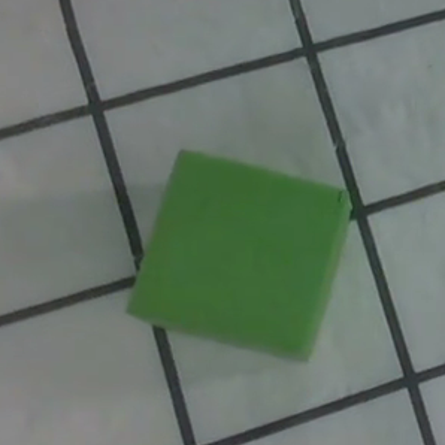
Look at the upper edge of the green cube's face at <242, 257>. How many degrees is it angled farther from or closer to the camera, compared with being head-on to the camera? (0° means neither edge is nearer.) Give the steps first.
Normal (right, down, forward): (-0.08, -0.17, -0.98)
Result: farther by 8 degrees
